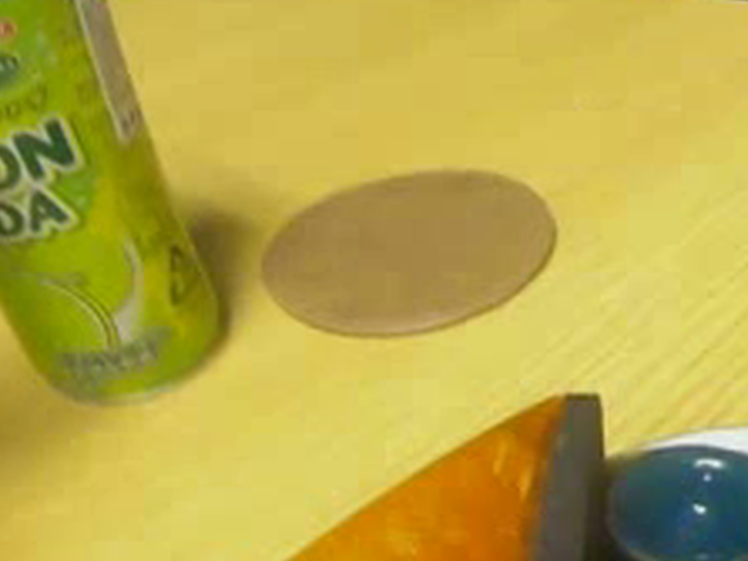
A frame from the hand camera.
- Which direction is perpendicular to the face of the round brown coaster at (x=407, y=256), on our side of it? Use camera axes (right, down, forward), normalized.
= (-0.25, -0.76, -0.60)
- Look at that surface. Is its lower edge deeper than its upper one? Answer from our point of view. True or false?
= False.
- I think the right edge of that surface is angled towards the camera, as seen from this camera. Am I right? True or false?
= True.
